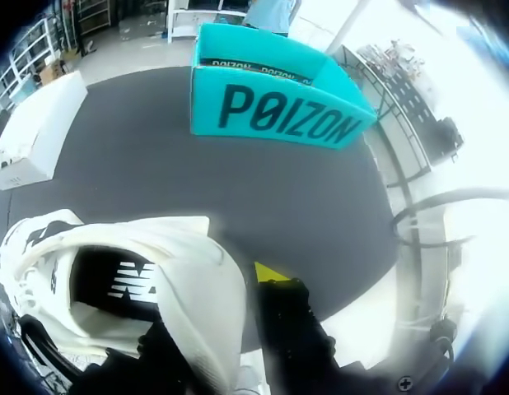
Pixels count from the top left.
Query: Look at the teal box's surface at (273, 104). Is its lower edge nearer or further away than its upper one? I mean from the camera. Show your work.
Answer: Normal (right, down, forward): [0.13, 0.94, -0.31]
Result: Further away
